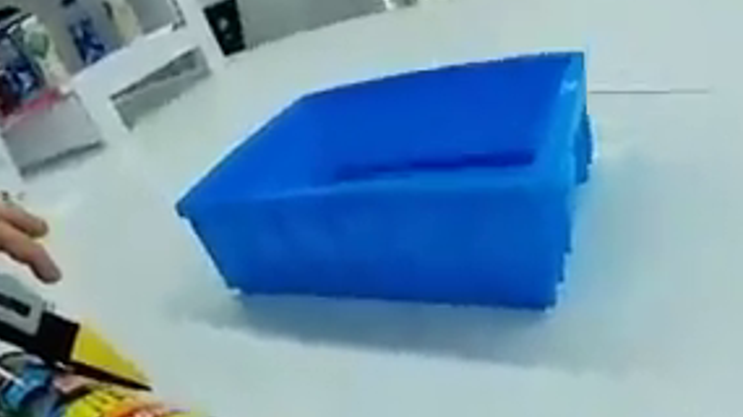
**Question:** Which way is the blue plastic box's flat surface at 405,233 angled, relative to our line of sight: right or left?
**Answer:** left

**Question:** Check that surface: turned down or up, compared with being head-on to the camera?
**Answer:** down

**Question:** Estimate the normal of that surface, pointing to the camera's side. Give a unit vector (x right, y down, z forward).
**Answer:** [-0.38, 0.63, -0.68]

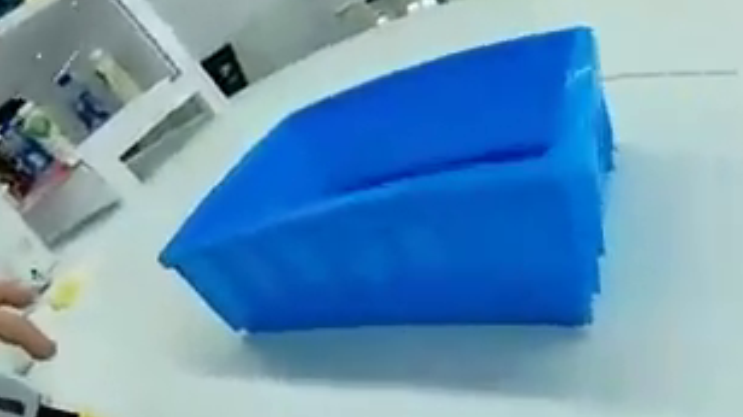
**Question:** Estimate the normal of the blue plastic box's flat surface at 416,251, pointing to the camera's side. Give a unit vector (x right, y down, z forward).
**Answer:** [-0.32, 0.66, -0.68]

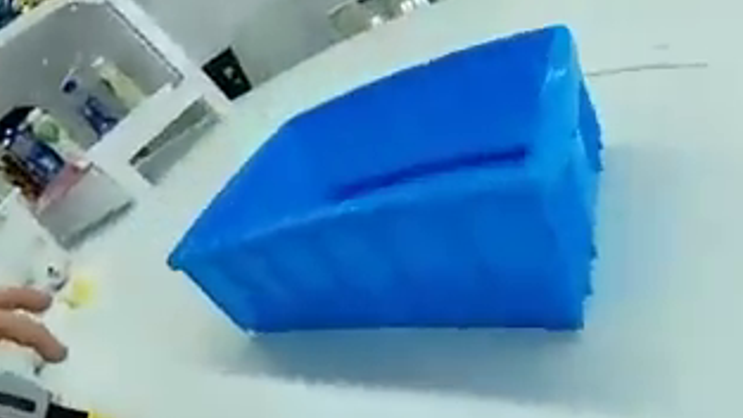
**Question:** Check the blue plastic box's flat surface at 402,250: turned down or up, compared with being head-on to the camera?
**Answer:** down

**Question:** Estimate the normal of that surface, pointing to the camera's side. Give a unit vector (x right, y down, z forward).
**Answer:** [-0.32, 0.67, -0.67]

